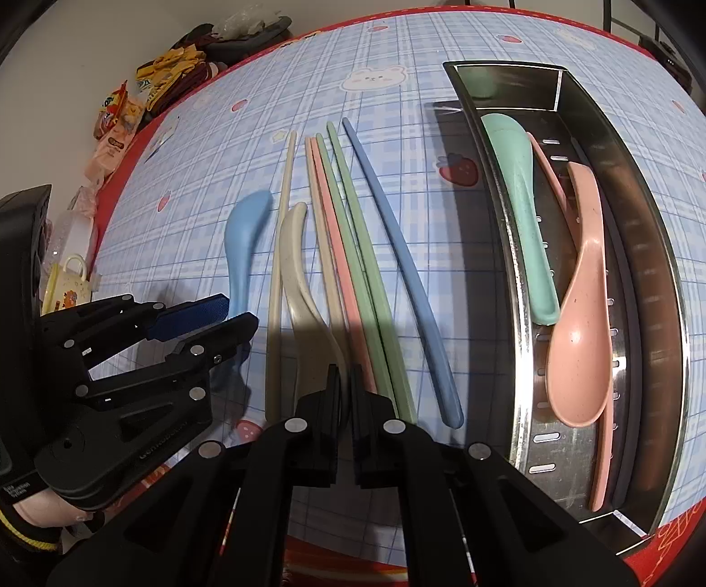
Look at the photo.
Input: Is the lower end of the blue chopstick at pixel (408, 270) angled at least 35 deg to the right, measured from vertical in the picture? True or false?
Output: False.
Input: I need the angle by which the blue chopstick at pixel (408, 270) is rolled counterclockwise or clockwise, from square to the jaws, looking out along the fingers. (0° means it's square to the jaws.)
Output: 16 deg CCW.
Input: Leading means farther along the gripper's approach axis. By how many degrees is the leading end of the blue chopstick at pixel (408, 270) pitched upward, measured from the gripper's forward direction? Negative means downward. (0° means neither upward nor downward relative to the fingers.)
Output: 54
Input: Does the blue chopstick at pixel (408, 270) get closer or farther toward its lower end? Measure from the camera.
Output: Closer.
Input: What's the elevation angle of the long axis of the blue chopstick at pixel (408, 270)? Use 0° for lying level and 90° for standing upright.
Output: 0 deg.
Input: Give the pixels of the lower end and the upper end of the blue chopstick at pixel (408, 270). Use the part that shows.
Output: (456, 428) and (344, 118)
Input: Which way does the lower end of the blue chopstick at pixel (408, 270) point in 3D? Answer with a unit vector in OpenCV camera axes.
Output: [0.24, 0.90, -0.37]
